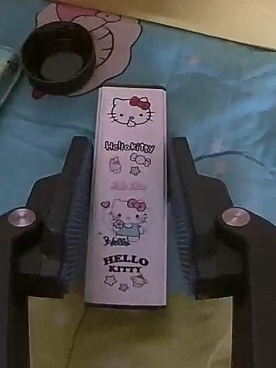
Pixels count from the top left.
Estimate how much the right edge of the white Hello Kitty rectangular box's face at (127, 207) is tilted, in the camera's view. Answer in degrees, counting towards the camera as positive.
2
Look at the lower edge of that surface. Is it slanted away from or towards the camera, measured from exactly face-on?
towards the camera
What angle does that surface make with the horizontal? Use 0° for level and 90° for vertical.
3°
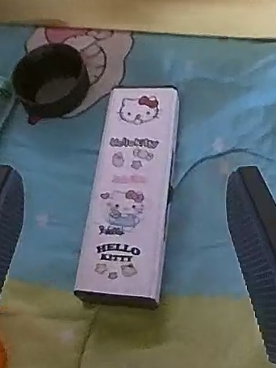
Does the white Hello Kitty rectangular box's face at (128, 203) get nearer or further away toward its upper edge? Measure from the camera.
further away
